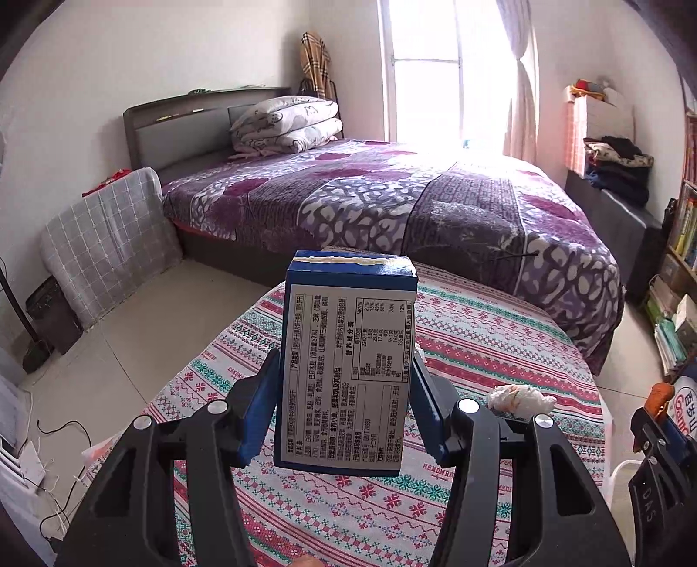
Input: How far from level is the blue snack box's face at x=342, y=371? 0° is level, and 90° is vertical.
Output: 39°.
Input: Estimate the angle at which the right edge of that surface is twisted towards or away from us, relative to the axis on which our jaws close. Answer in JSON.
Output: {"direction": "towards", "degrees": 3}
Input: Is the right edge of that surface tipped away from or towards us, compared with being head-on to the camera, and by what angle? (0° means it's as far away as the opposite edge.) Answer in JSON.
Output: {"direction": "towards", "degrees": 2}
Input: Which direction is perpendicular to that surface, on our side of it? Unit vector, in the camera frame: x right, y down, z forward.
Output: [-0.02, -0.23, -0.97]
